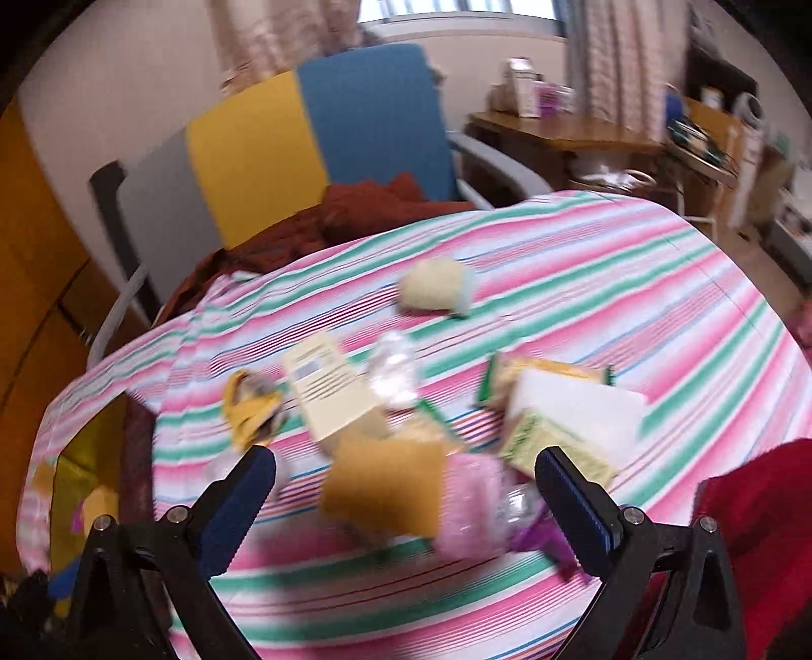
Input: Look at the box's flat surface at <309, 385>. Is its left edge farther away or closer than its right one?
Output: farther away
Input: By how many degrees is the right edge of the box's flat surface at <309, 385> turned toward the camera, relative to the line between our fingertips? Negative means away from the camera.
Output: 10
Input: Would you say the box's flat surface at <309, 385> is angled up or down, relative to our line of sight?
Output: up
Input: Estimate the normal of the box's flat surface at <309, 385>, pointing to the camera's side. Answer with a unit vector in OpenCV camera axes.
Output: [-0.16, -0.66, -0.73]
